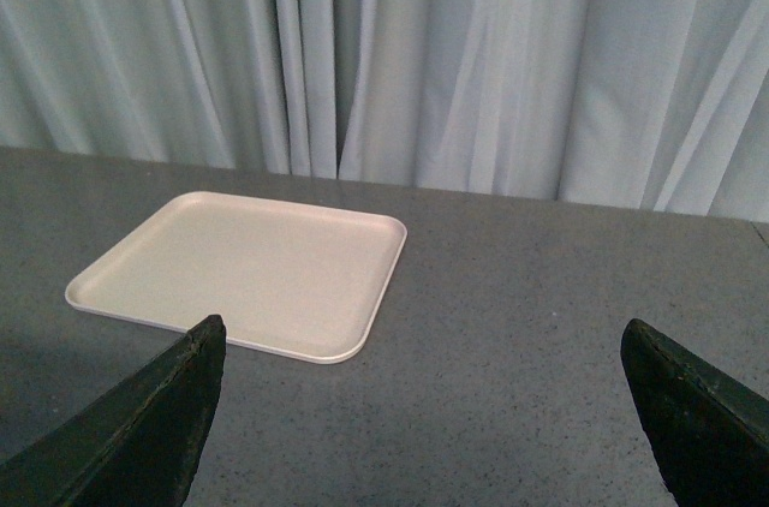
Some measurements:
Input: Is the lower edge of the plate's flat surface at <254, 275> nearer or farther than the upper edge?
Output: Nearer.
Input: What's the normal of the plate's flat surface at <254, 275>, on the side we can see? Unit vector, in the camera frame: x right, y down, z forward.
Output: (-0.01, -0.81, -0.58)
